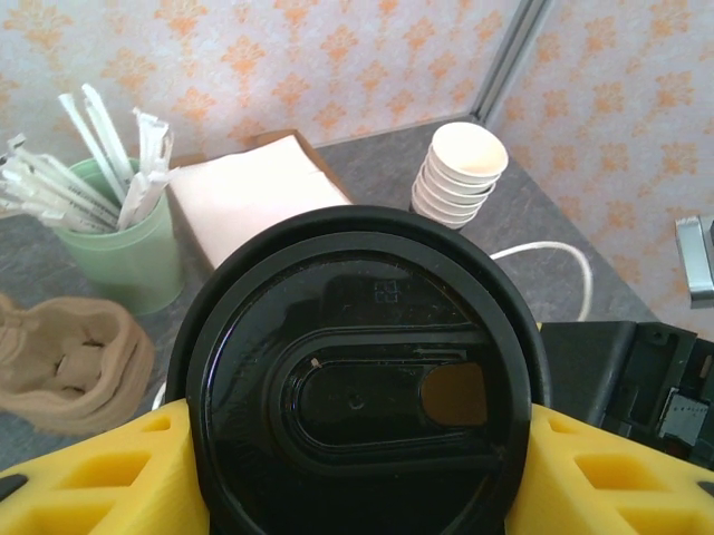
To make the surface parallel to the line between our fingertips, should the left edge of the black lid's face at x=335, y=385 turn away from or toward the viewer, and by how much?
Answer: Turn it away from the viewer by 3 deg.
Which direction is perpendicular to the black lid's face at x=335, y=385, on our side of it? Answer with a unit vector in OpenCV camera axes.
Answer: (0.03, -0.17, -0.98)
